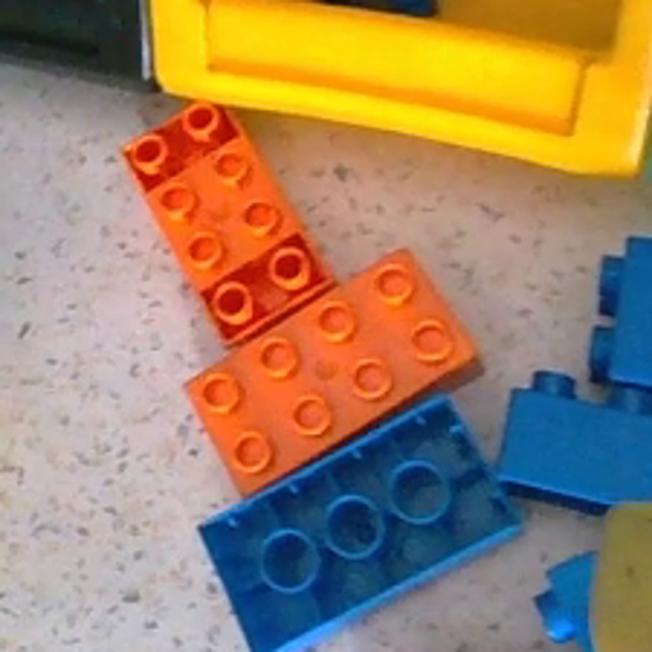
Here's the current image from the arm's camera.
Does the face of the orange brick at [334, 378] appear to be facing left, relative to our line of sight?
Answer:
Yep.
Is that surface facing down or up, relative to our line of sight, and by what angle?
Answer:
13 deg up.
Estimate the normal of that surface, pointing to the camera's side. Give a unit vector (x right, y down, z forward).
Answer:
(-0.20, -0.26, -0.94)
